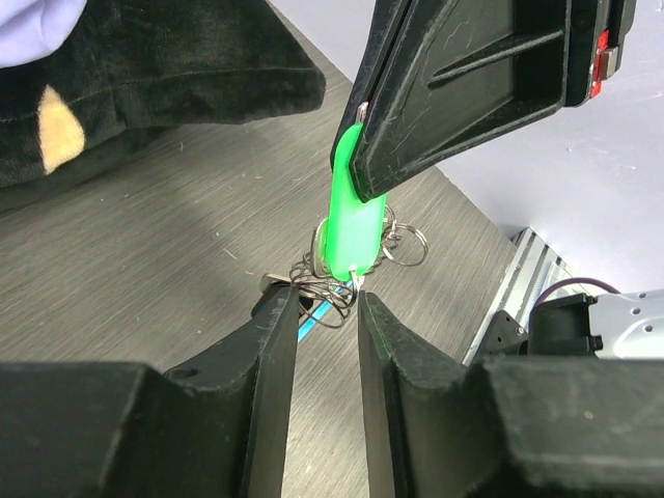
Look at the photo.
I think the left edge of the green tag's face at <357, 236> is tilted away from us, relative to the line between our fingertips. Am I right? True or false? false
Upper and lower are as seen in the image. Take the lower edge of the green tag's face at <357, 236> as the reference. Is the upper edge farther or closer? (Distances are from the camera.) closer
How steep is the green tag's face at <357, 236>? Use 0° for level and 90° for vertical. 50°
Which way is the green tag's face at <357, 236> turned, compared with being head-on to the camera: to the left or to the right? right
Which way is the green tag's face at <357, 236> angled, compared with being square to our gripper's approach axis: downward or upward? up
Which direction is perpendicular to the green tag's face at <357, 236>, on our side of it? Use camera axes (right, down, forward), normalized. (0.55, 0.36, -0.75)
